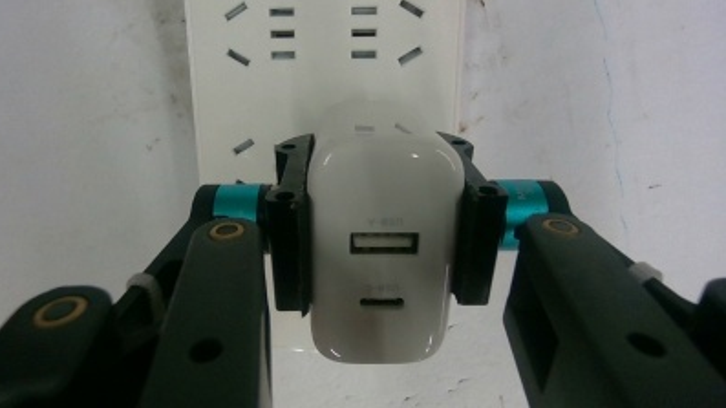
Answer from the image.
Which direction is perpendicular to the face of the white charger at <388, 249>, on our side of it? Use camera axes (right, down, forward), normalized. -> (0.04, 0.35, -0.94)
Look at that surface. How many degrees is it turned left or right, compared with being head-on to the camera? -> Right by 6°.
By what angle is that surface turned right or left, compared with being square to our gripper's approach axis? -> Left by 1°.
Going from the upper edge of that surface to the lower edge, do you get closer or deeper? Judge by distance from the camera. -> Deeper.
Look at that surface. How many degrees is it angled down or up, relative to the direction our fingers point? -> 0°.
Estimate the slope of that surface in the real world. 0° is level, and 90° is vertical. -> 5°.
